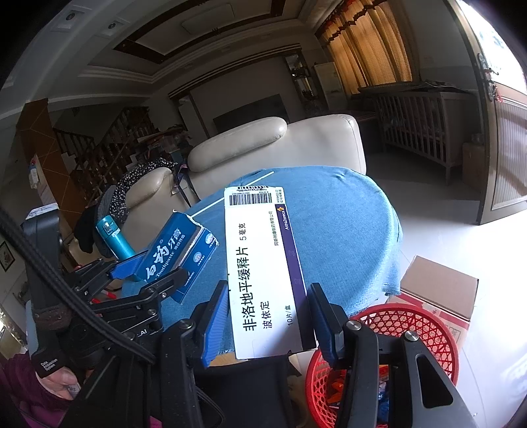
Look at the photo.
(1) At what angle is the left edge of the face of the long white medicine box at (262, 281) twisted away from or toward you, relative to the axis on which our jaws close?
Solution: Toward me by 2 degrees.
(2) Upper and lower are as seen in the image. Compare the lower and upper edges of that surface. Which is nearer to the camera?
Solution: The lower edge.
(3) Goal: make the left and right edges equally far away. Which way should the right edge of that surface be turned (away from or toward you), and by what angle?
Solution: Turn it toward me by 1 degree.
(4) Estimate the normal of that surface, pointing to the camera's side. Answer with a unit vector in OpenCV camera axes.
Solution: [0.02, -0.61, -0.79]
